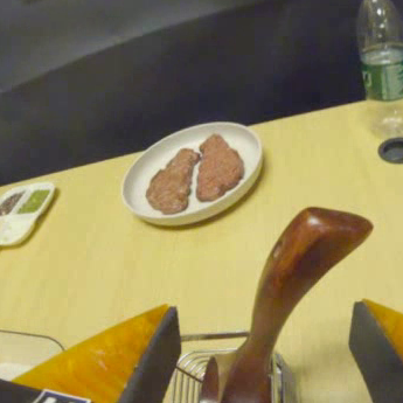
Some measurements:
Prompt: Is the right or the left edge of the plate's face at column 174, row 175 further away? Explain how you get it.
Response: Normal (right, down, forward): (-0.40, -0.65, -0.64)
Result: Left.

